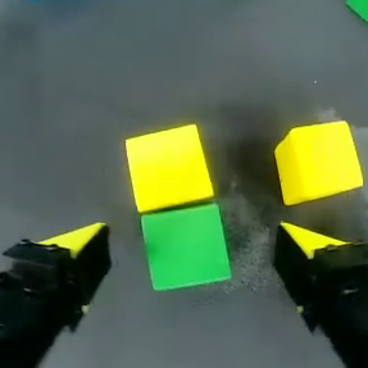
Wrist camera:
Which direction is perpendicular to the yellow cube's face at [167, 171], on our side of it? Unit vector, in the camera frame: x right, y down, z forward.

[-0.06, -0.12, -0.99]

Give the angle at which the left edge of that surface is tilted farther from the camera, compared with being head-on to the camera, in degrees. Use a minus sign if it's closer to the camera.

7

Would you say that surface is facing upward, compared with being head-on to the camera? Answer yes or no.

yes

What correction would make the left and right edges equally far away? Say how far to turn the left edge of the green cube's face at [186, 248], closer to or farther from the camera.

turn it closer to the camera by 4°

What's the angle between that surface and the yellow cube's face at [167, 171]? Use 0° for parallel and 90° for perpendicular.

2°

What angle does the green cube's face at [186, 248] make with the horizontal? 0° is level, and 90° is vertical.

1°

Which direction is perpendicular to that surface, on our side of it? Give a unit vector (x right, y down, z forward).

[-0.07, -0.15, -0.99]

